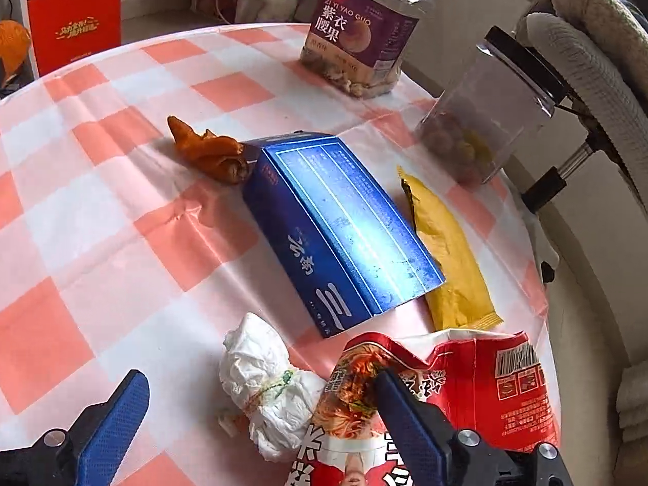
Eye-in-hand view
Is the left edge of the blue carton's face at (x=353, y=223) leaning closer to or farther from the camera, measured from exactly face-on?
Closer
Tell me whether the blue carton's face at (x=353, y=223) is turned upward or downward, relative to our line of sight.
Up
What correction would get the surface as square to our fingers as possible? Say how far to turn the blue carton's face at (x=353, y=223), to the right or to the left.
Turn it left by 12 deg
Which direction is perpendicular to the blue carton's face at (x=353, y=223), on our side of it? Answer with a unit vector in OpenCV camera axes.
(0.34, -0.51, -0.79)
